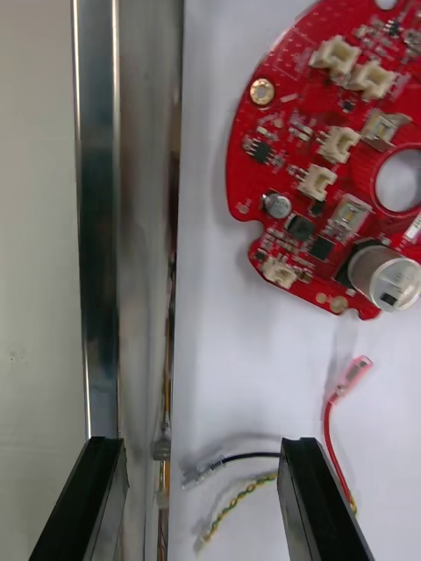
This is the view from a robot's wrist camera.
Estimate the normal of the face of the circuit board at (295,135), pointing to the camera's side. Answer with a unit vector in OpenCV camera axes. x=0.07, y=0.37, z=-0.93
